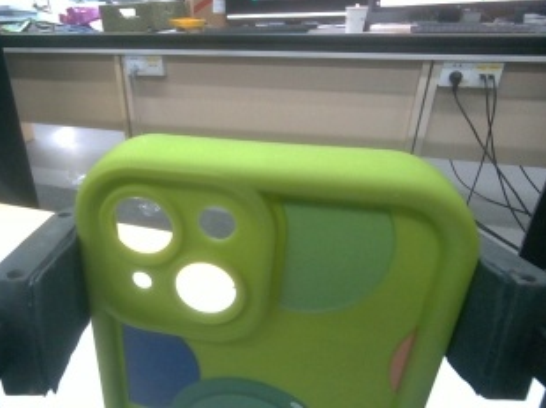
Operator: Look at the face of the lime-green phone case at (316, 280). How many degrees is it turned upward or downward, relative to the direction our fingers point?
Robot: 1° downward
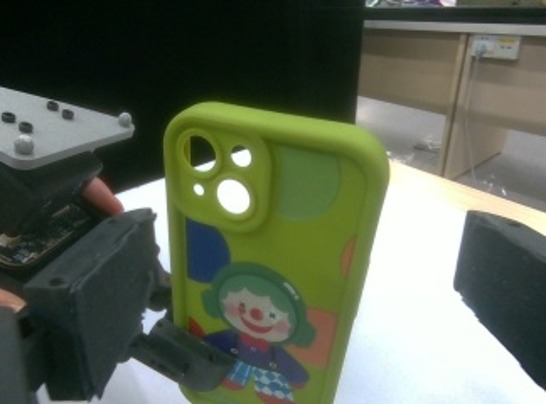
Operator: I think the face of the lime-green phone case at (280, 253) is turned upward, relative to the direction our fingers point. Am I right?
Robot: nope
